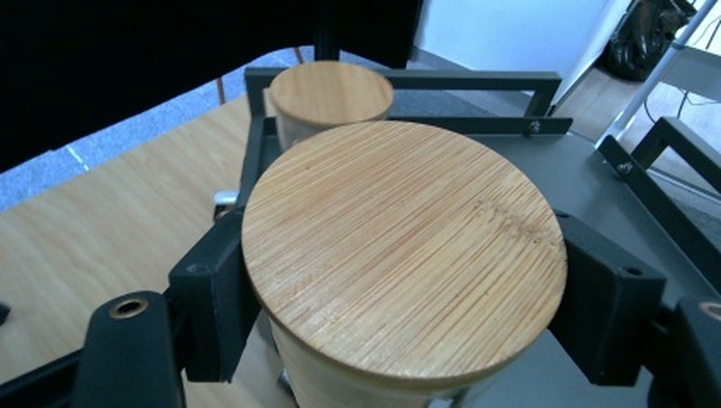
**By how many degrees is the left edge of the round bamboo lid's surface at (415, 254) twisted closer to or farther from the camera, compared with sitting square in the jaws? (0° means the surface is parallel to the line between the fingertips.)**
2 deg closer to the camera

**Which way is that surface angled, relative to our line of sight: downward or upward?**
upward

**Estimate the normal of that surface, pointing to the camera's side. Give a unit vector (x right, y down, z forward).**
[0.05, -0.65, -0.76]

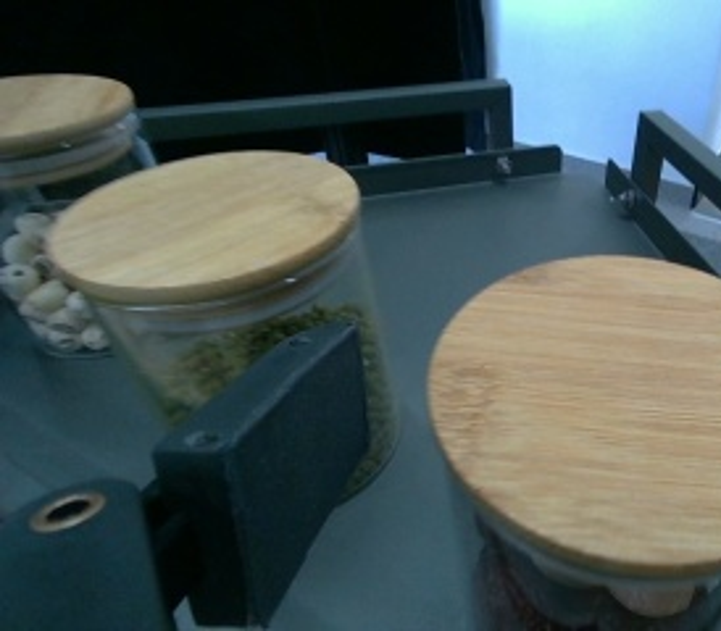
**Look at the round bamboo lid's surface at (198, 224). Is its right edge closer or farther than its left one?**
closer

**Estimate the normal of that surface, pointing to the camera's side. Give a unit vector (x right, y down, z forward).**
[-0.16, -0.77, -0.62]

